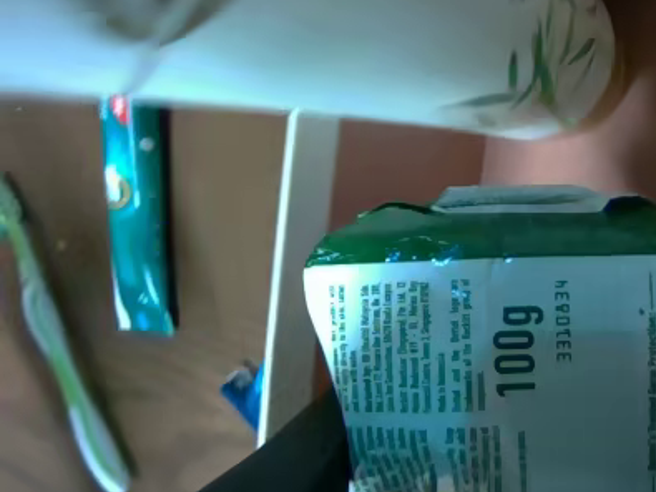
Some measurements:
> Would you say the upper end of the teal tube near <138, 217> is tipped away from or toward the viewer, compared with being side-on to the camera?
Toward.
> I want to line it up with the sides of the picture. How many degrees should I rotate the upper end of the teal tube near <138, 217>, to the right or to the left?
Turn it right by 5 deg.
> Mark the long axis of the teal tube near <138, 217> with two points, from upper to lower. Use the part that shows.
<128, 95> and <149, 338>
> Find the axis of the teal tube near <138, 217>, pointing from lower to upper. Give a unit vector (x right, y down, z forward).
x=-0.04, y=-0.97, z=-0.25
